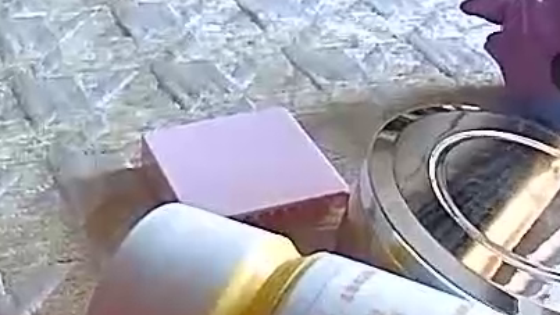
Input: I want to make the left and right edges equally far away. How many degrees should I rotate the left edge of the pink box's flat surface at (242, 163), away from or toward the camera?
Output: Turn it 3° away from the camera
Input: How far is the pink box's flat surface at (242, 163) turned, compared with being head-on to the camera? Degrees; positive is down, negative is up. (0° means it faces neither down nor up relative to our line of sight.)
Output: -55
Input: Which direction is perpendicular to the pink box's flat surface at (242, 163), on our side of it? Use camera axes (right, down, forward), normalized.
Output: [0.05, -0.82, -0.57]
